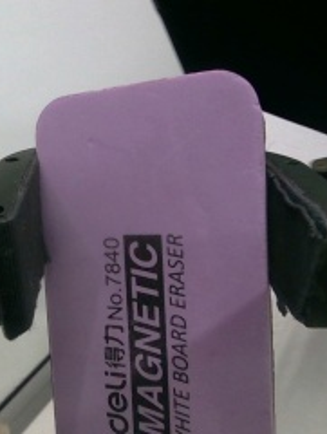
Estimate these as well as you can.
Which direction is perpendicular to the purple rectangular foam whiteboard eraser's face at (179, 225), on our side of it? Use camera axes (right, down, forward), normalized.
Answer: x=-0.18, y=0.09, z=-0.98
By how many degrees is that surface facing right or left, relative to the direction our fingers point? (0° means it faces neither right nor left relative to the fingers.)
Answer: Left by 17 degrees.
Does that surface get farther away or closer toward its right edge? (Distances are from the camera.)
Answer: Closer.
